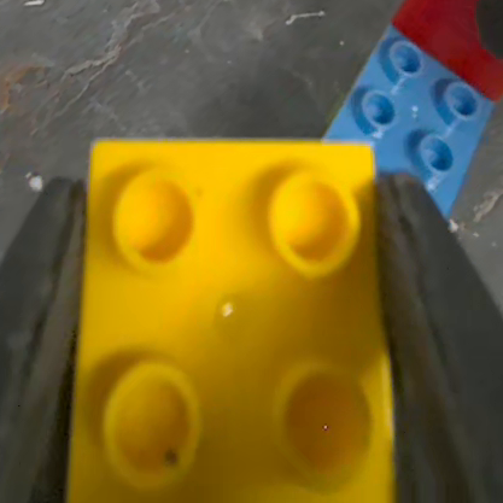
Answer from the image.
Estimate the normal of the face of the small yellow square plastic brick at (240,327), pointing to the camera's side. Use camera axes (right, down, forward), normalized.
[0.07, -0.11, -0.99]

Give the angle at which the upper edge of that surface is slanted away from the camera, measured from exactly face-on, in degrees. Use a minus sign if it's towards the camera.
3

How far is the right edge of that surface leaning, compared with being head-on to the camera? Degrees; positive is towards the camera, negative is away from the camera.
-3

